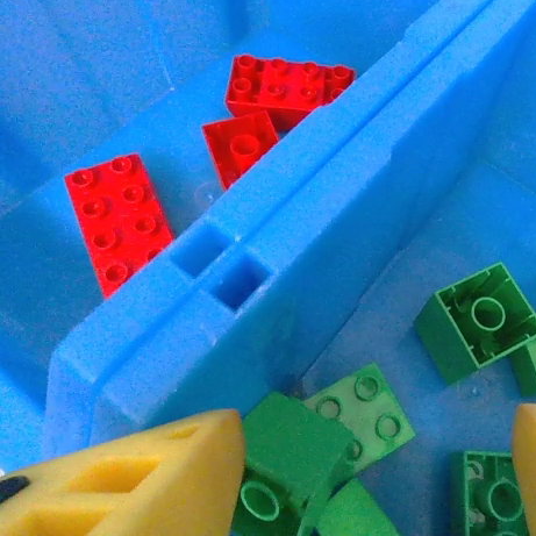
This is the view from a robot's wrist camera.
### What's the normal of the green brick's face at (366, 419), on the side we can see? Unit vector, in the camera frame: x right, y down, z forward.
x=0.00, y=-0.35, z=-0.94

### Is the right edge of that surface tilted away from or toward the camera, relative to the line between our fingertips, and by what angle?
13 degrees away from the camera

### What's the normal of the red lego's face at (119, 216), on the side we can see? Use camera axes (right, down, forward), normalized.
x=-0.14, y=-0.36, z=-0.92

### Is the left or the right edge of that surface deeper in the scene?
The left edge

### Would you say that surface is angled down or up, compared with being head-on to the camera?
Up

